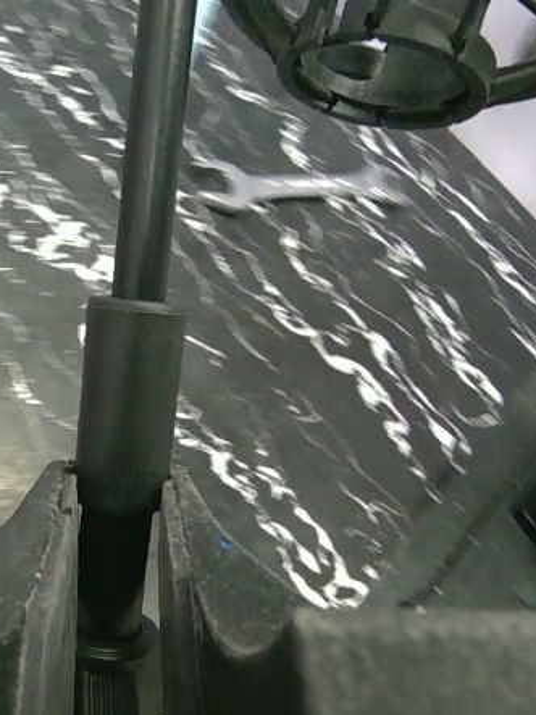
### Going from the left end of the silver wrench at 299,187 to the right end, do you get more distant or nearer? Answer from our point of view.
more distant

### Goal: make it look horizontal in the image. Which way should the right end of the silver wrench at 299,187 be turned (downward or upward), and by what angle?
turn it 3° downward

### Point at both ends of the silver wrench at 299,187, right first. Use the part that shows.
408,180 and 196,193

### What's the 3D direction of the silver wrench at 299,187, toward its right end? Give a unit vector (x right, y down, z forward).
x=0.69, y=-0.17, z=0.70

